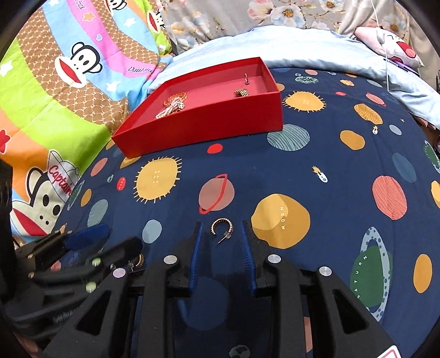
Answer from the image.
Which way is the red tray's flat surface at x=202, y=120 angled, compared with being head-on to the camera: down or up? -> down
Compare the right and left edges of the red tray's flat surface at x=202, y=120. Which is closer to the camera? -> the right edge
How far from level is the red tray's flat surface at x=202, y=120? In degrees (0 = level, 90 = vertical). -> 89°
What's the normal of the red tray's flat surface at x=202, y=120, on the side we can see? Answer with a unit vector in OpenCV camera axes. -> x=-0.11, y=0.80, z=-0.59
